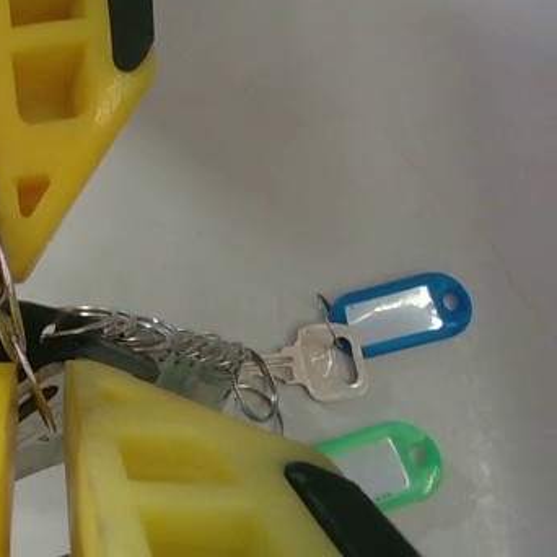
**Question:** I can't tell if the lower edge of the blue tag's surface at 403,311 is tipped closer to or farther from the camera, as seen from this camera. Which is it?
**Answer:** closer

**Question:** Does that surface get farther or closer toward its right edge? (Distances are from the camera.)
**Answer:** farther

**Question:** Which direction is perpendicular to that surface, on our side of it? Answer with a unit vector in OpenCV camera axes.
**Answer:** x=0.23, y=-0.24, z=-0.94

